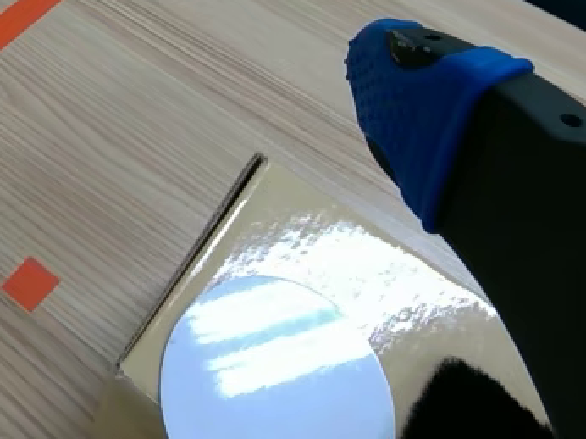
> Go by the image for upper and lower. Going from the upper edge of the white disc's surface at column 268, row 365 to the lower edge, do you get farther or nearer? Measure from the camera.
Nearer.
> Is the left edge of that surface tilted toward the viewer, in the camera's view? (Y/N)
Y
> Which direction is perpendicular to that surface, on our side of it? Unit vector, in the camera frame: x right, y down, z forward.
(0.29, -0.41, -0.87)
